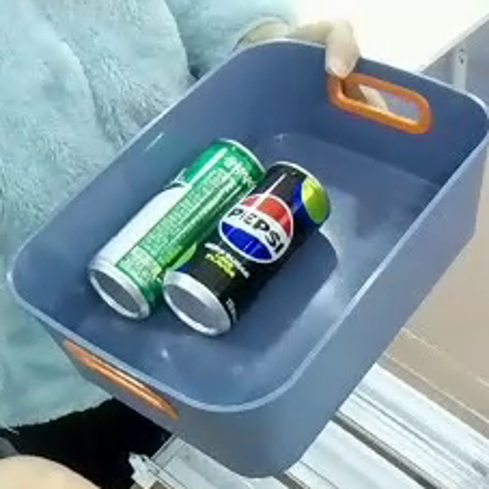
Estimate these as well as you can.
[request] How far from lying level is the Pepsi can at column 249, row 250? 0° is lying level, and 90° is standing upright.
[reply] 1°.
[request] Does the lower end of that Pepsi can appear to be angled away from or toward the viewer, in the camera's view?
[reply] Toward.
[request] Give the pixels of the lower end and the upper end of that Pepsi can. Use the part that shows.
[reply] column 183, row 321 and column 315, row 179
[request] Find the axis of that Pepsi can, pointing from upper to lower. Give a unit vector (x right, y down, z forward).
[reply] x=-0.61, y=0.66, z=-0.44
